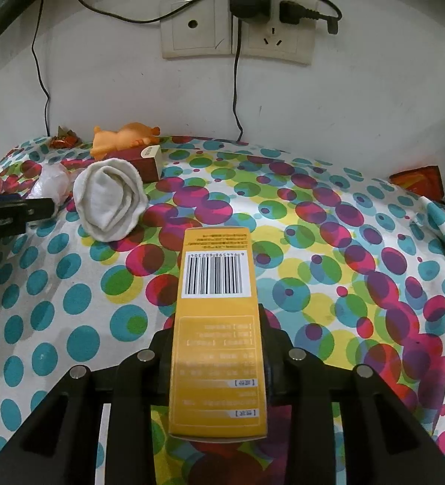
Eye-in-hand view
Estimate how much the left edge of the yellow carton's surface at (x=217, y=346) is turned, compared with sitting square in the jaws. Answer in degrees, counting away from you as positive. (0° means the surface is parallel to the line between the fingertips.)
2

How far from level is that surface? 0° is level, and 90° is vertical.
1°

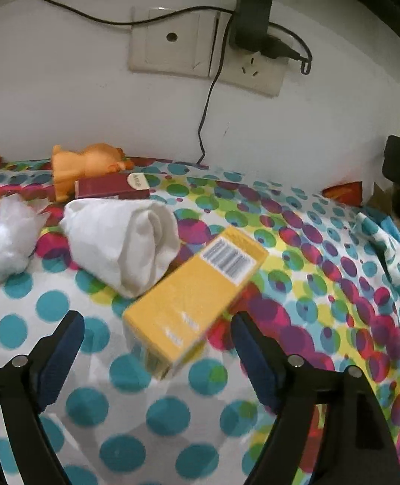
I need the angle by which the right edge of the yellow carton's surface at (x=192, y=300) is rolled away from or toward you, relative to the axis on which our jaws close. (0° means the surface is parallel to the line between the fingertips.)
away by 5°

